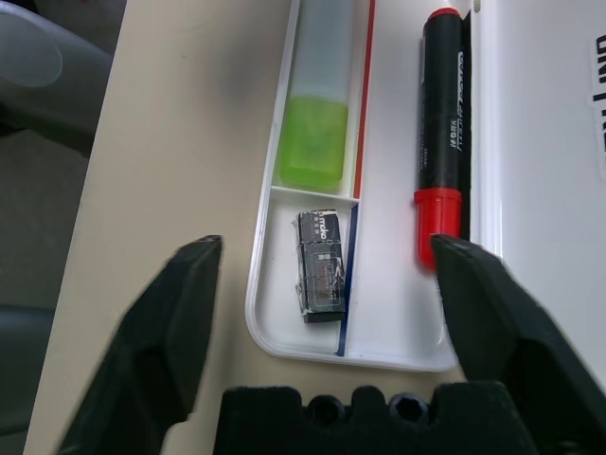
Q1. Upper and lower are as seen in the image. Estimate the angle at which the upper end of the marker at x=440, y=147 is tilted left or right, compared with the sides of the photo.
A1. right by 2°

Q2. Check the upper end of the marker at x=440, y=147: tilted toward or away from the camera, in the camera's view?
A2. away

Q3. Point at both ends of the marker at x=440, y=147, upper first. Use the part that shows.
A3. x=444, y=8 and x=436, y=270

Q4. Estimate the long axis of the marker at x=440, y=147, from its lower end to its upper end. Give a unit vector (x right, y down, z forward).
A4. [0.11, -0.97, 0.21]

